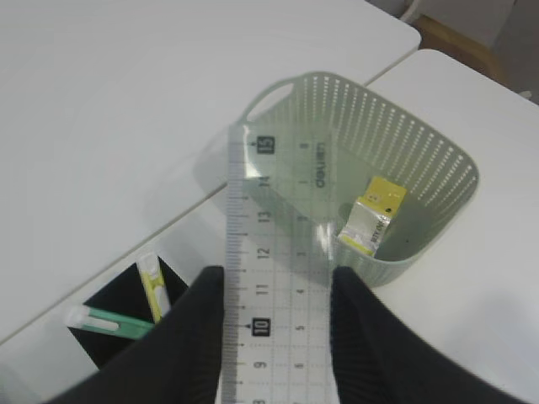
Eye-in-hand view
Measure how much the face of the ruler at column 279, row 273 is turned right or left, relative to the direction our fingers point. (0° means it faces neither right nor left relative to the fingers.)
Right by 1 degree
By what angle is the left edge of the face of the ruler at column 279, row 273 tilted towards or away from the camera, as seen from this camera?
Towards the camera by 2 degrees
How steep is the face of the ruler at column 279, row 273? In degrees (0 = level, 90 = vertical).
30 degrees
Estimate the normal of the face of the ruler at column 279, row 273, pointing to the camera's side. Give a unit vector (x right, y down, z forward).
[0.01, -0.04, -1.00]
